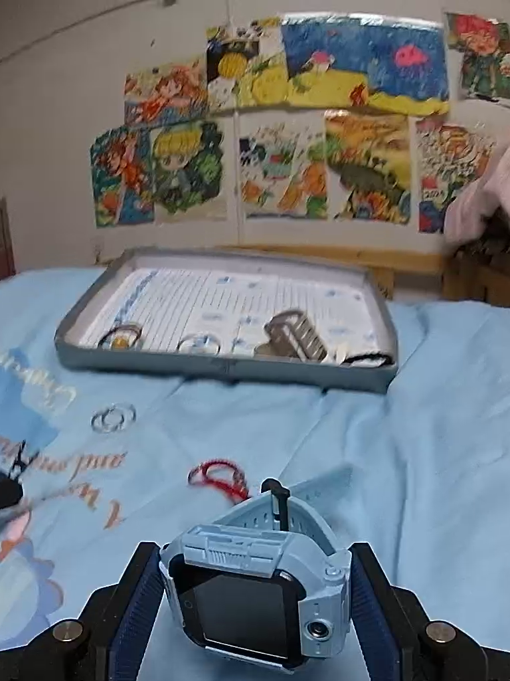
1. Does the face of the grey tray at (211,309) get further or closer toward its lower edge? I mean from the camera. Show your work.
Normal (right, down, forward): [0.06, -0.82, -0.57]
Result: closer
